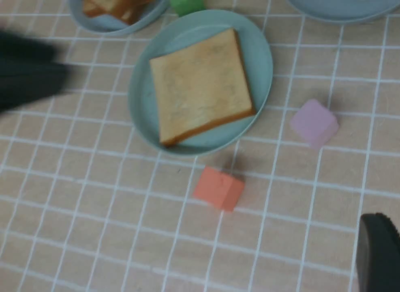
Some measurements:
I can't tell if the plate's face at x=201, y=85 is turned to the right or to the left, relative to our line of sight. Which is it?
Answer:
to the left
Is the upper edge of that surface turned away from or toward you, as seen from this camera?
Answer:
away from me
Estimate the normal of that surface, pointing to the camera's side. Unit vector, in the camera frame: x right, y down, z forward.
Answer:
x=-0.44, y=-0.29, z=-0.85
